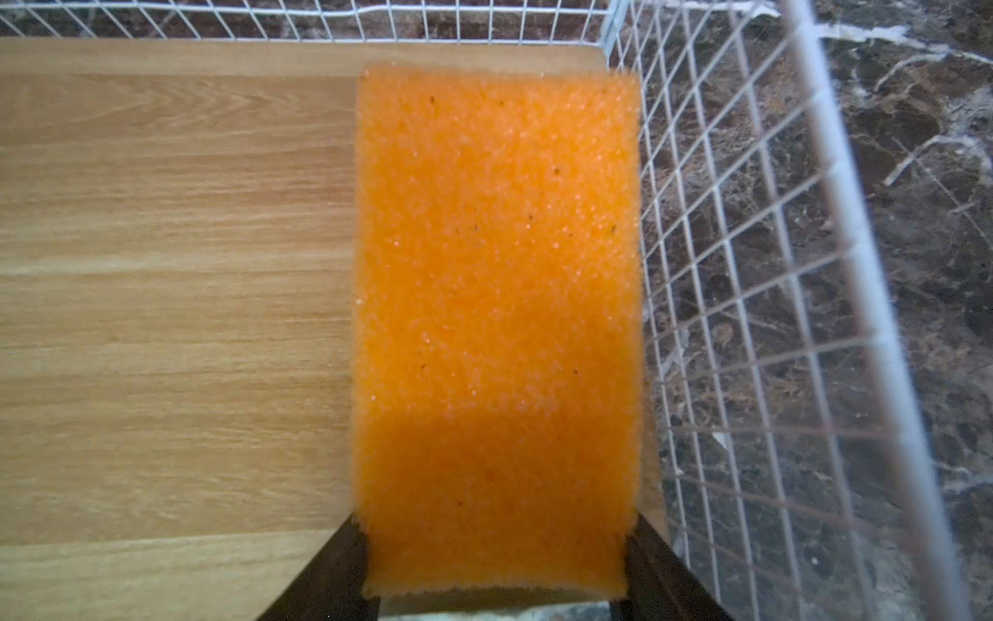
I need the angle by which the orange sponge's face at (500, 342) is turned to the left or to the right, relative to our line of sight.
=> right by 1 degree
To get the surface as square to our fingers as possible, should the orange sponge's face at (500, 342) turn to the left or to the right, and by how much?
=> turn it right by 1 degree
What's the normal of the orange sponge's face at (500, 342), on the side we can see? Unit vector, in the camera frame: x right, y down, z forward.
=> x=0.01, y=-0.08, z=-1.00
